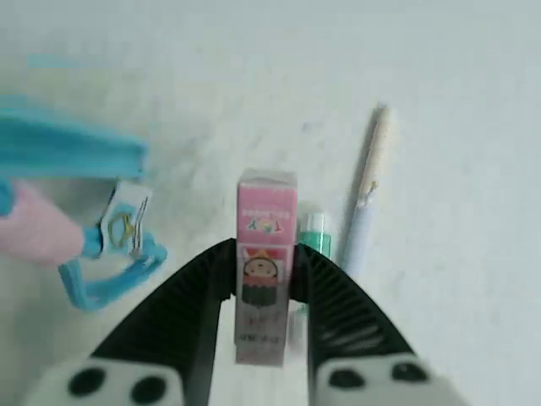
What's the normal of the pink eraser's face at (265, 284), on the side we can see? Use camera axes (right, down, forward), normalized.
x=-0.01, y=0.28, z=-0.96
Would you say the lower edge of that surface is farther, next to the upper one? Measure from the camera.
Yes
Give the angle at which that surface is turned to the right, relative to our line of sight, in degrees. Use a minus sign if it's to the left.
-1
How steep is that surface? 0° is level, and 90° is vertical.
34°
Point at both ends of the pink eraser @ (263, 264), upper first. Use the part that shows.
(264, 170) and (262, 366)
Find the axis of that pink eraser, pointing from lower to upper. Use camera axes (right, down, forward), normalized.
x=0.02, y=-0.96, z=-0.27
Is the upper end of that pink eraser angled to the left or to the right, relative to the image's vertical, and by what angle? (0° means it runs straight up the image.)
To the right by 1°
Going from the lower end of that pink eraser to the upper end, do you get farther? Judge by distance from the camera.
No
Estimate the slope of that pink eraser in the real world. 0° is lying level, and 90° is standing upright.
33°
